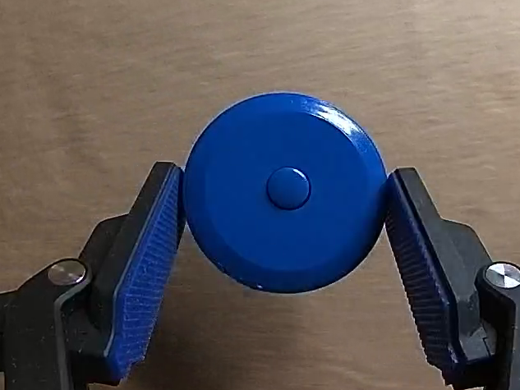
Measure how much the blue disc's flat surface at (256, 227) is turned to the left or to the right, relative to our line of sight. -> 0°
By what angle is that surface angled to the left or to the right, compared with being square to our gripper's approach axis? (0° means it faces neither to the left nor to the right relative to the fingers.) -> 3° right
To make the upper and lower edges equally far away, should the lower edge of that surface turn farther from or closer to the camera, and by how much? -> turn it 2° farther from the camera
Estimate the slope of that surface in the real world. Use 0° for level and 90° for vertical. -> 11°
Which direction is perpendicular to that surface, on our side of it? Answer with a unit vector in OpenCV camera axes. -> x=0.01, y=-0.09, z=-1.00
